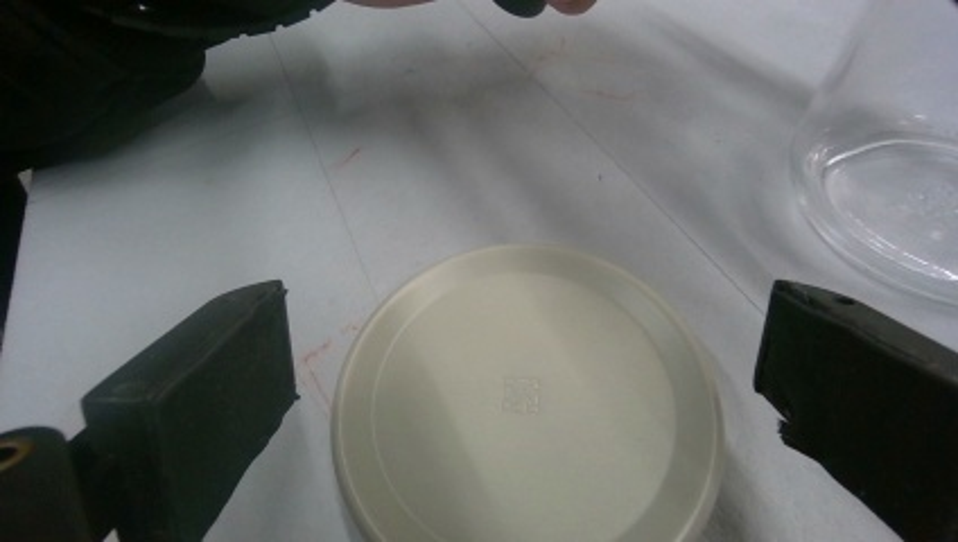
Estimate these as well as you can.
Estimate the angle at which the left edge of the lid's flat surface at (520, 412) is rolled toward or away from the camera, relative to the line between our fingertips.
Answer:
away by 6 degrees
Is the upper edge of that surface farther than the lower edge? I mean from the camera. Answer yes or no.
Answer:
yes
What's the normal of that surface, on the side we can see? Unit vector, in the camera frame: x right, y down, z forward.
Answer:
[-0.09, -0.58, -0.81]
